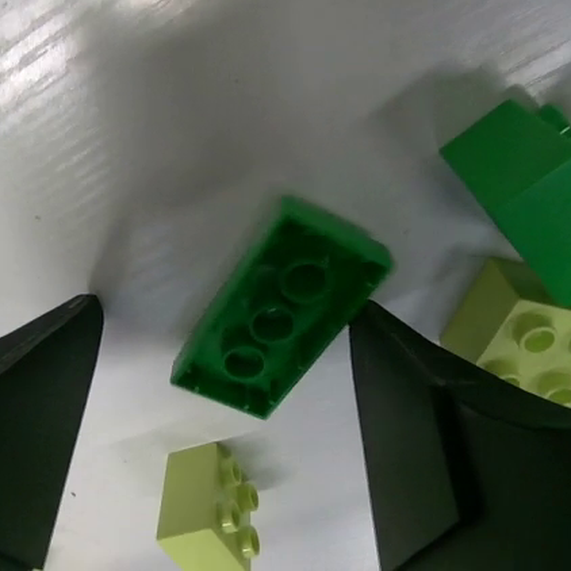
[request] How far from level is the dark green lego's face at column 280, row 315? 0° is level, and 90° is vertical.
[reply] 2°
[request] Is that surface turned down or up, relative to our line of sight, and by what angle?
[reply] down by 37°
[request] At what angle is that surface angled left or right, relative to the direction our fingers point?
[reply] left by 1°
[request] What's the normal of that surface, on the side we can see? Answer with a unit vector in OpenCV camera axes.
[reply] (0.04, 0.56, -0.83)
